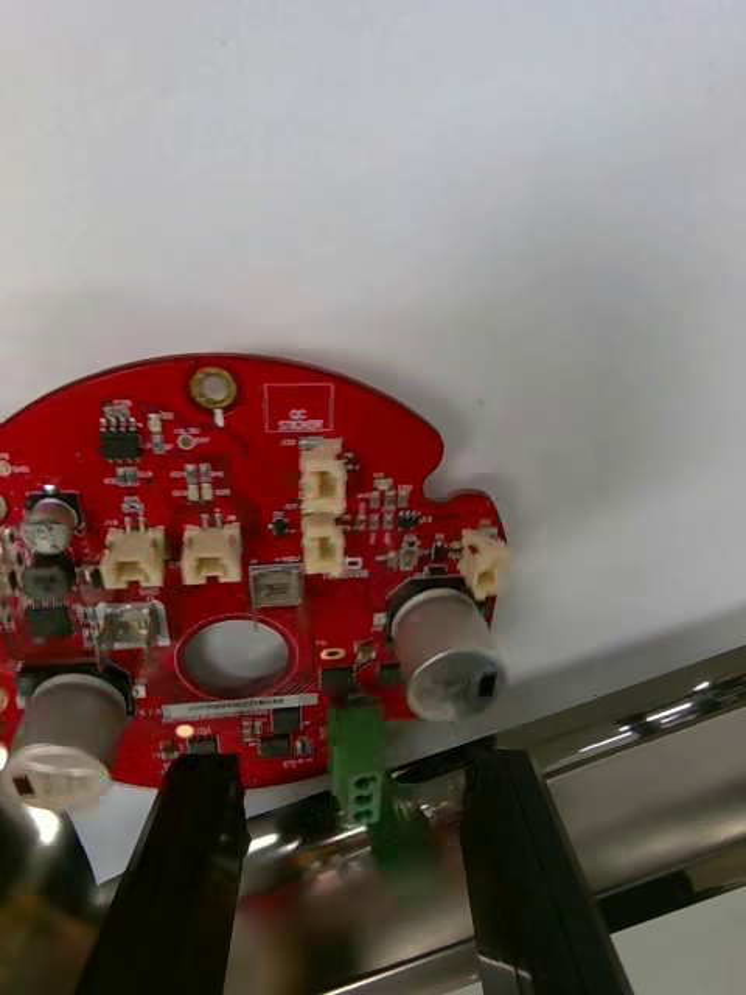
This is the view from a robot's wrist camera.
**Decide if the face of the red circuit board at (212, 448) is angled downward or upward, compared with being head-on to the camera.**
downward

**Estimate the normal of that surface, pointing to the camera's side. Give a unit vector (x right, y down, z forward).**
(0.16, 0.50, -0.85)

